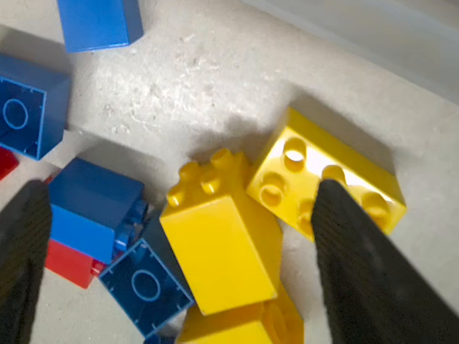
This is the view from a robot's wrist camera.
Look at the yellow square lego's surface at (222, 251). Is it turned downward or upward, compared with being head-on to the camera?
downward
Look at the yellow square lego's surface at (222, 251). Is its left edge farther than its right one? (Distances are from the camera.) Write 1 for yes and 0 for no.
1
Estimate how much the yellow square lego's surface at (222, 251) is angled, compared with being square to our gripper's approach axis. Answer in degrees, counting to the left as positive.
19
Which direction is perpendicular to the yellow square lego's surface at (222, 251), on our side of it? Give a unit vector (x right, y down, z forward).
(-0.20, 0.48, -0.85)
